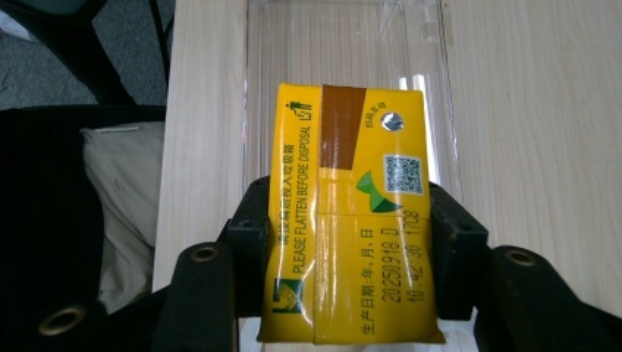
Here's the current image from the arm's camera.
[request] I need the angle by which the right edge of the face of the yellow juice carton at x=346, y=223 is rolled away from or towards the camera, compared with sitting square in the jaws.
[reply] 1° towards
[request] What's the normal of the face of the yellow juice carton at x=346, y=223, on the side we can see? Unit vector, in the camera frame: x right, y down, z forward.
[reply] [-0.01, -0.26, -0.97]
